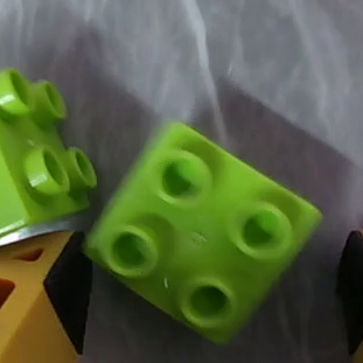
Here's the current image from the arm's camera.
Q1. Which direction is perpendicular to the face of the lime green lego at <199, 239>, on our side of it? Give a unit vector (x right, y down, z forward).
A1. x=-0.21, y=0.07, z=-0.98

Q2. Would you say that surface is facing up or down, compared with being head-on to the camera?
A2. down

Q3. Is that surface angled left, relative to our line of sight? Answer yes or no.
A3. yes

